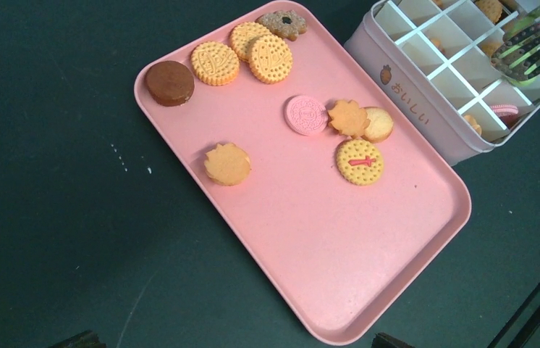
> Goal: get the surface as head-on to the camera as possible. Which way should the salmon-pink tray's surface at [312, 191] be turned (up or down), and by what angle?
turn it 15 deg down
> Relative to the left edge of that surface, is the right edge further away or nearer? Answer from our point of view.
further away
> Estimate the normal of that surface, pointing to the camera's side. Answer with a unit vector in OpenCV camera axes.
(0.26, -0.29, -0.92)
